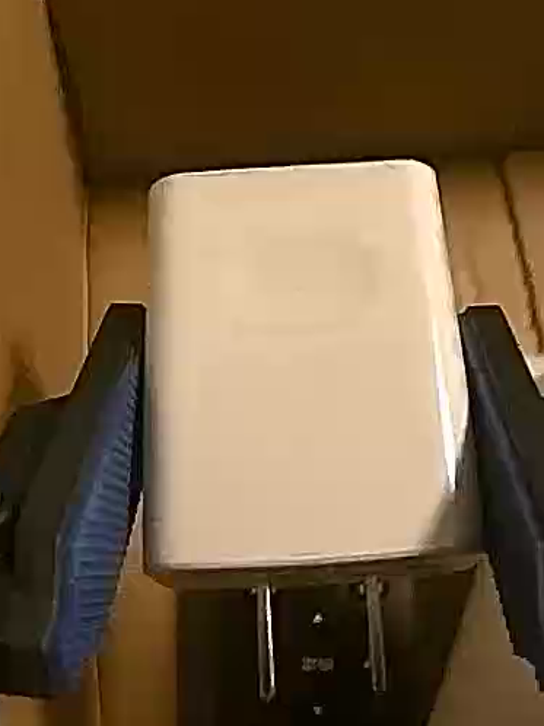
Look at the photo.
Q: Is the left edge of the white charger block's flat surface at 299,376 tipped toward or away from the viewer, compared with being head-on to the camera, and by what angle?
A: 2 degrees away
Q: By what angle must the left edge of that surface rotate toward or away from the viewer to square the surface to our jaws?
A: Turn it 3 degrees toward the viewer
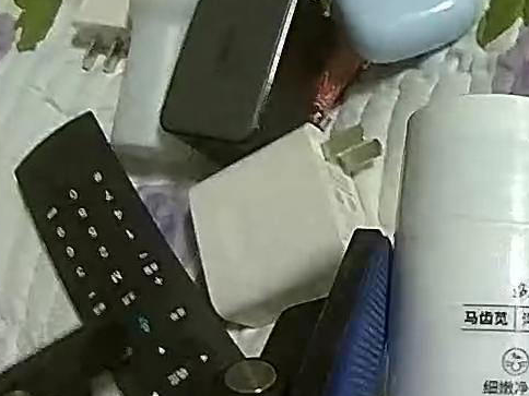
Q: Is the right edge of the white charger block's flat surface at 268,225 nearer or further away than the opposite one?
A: Nearer
